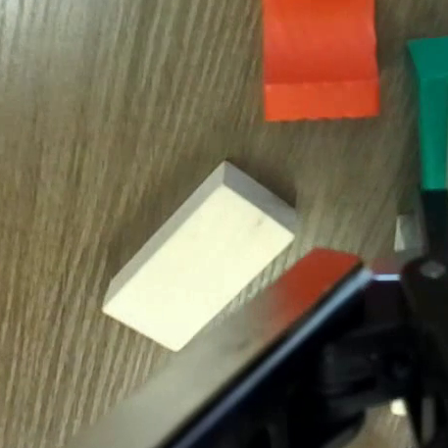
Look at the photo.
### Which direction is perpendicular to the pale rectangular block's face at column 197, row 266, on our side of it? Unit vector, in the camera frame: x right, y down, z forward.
[-0.09, 0.54, -0.84]

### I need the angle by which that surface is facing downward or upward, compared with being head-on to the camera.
36° downward

